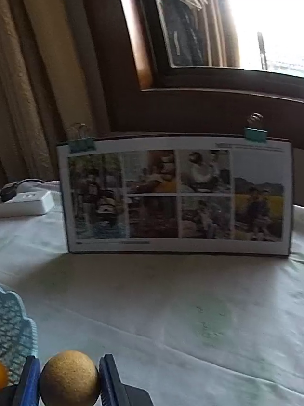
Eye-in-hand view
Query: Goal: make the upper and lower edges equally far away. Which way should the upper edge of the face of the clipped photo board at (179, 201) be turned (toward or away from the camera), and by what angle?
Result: turn it away from the camera by 6 degrees
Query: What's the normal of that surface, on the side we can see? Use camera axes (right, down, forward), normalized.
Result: x=-0.07, y=0.12, z=-0.99
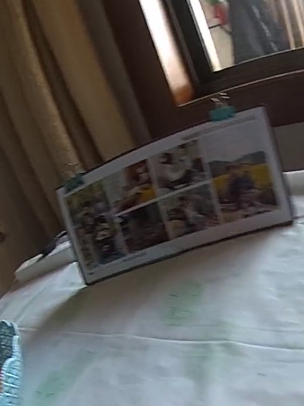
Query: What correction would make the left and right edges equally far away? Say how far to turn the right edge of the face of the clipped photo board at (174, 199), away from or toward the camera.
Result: turn it away from the camera by 19 degrees
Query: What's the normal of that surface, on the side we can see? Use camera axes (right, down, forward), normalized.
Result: x=-0.39, y=0.06, z=-0.92
